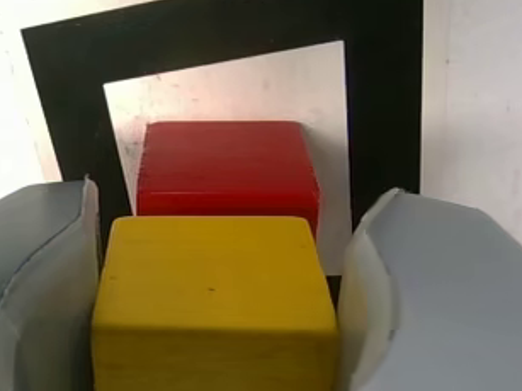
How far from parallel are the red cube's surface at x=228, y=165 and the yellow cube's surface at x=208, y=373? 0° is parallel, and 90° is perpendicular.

83°

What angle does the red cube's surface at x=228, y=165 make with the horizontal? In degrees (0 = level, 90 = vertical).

89°

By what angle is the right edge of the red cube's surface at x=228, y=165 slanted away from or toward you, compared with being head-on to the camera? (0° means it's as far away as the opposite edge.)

2° away

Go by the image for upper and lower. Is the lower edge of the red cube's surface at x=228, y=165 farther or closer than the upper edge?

closer

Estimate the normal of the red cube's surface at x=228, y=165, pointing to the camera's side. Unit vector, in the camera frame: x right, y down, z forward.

x=0.04, y=-0.89, z=-0.45

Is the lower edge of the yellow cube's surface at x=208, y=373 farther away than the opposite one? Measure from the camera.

yes

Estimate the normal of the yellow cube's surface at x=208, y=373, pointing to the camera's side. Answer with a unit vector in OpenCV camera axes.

x=0.10, y=0.34, z=-0.93

